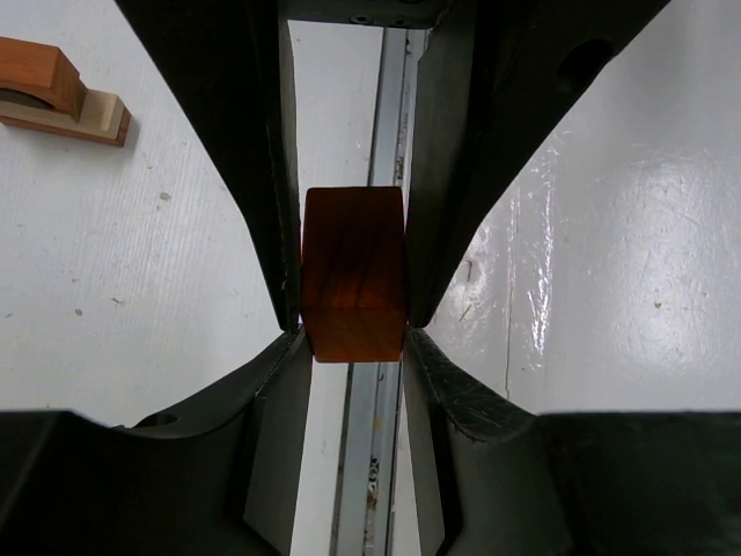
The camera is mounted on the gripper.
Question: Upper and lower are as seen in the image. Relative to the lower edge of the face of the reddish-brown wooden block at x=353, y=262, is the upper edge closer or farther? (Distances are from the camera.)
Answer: Farther

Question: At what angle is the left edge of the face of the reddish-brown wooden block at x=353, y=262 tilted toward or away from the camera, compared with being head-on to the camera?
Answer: 3° toward

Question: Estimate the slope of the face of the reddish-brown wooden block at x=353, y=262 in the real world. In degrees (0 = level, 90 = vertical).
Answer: 19°

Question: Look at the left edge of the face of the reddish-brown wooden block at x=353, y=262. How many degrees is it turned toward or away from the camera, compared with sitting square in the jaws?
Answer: 5° toward

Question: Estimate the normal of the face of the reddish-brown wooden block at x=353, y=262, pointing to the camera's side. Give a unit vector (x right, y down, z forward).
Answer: x=0.08, y=-0.46, z=-0.88

